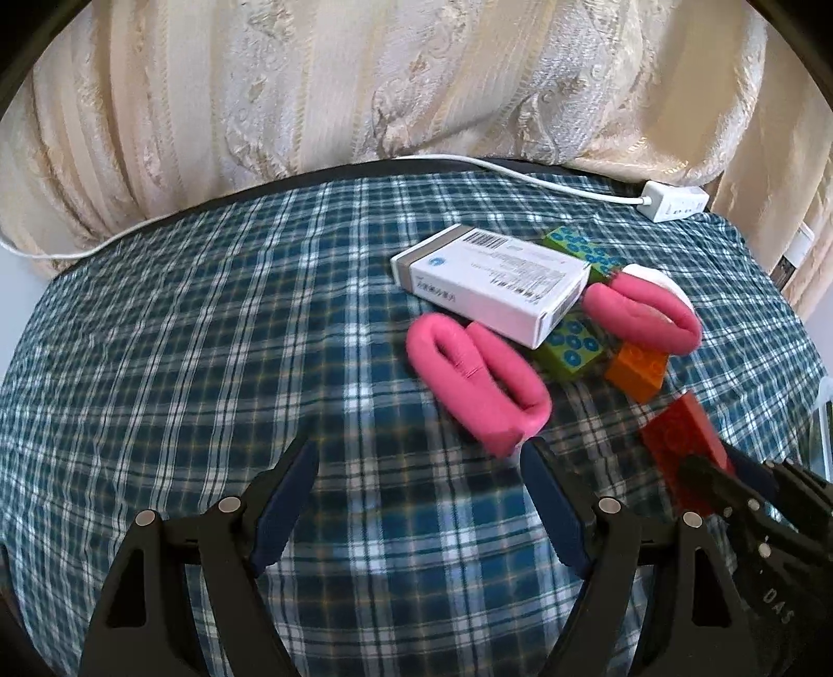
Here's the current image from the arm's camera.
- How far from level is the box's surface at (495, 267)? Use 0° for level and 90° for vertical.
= 13°.
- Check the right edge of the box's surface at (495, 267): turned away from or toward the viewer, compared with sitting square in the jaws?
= Toward.
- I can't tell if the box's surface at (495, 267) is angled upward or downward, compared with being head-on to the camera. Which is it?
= Up.
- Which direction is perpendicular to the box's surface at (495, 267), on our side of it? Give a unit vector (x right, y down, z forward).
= (-0.16, -0.74, -0.65)
